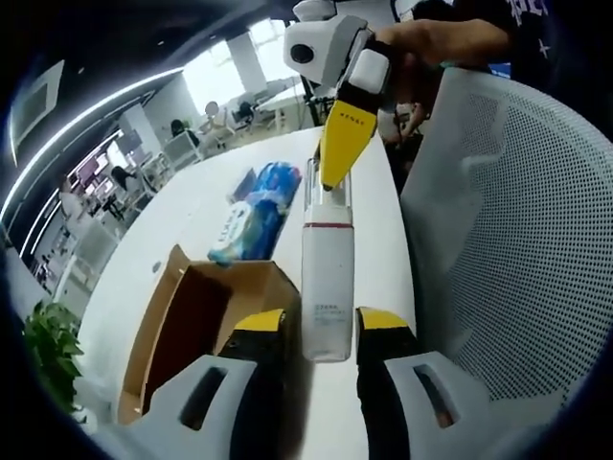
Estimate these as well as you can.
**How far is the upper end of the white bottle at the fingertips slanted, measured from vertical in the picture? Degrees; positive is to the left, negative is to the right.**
0

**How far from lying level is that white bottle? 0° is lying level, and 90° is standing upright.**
34°

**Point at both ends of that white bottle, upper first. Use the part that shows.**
[326, 160] and [326, 362]

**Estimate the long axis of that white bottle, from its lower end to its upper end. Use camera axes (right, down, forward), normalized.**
(0.01, -0.99, 0.14)

